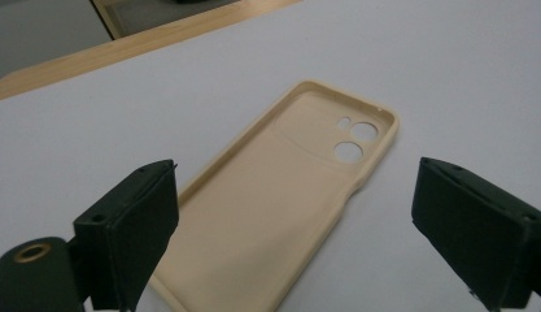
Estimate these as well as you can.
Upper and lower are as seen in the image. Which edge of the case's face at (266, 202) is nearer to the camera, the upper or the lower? the lower edge
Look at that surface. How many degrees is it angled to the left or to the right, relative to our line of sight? 7° to the left
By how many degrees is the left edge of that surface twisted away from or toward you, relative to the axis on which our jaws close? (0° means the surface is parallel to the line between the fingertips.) 6° away from me
